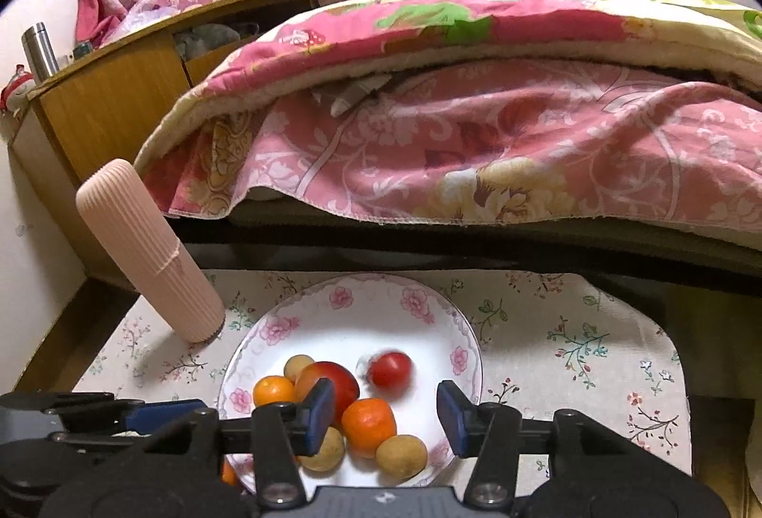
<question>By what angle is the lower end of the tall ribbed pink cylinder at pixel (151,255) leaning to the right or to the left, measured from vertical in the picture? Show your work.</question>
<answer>Ends: lower (215,332); upper (94,173)
Result: to the right by 37°</answer>
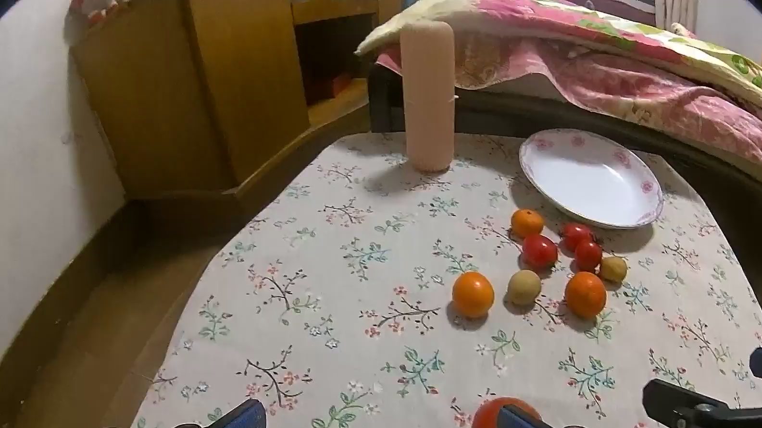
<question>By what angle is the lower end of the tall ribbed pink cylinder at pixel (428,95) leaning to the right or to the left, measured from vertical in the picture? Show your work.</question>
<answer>Ends: lower (431,171); upper (424,20)
Result: to the right by 2°</answer>
